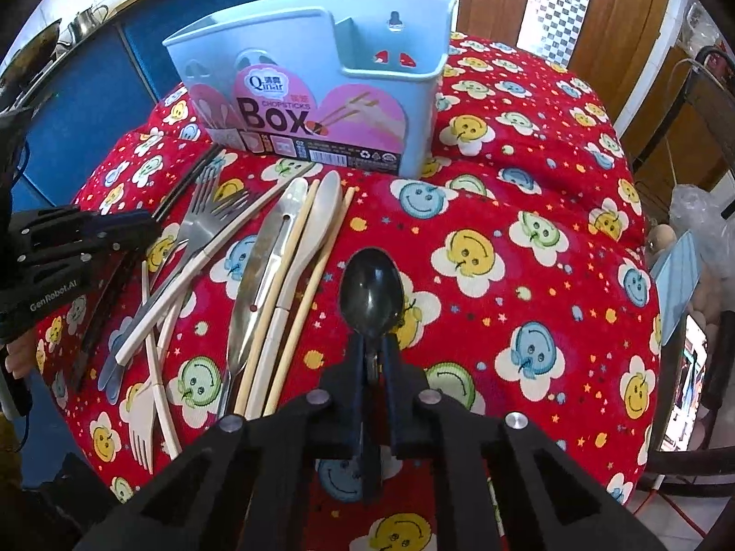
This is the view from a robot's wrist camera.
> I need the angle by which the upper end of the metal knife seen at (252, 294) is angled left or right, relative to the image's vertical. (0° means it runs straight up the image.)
18 deg right.
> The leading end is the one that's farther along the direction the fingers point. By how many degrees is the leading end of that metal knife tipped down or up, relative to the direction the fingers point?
52 deg up.
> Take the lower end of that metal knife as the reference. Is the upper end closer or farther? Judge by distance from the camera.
Farther.
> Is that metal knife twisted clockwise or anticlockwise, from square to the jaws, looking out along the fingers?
Clockwise.
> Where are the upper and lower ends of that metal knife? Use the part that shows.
(298, 175) and (221, 417)
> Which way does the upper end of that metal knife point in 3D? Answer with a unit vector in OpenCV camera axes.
[0.19, -0.91, 0.37]
